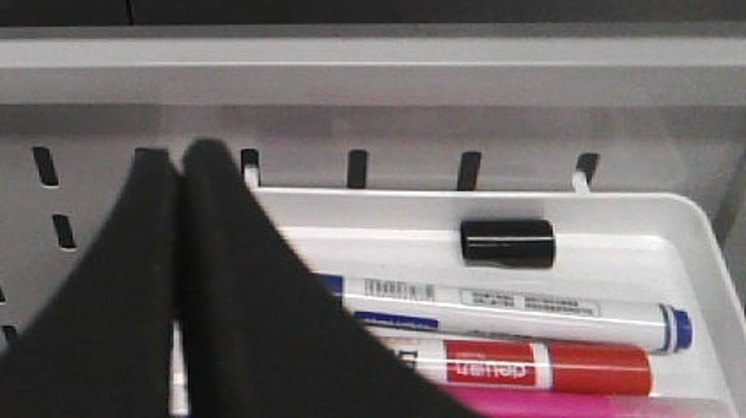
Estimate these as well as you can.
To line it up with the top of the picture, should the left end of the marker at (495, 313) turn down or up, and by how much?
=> turn it down by 5°
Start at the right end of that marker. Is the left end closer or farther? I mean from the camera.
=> closer
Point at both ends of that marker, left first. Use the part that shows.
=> (320, 297) and (692, 329)
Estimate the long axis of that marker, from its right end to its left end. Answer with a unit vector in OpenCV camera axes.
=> [-1.00, -0.04, -0.08]
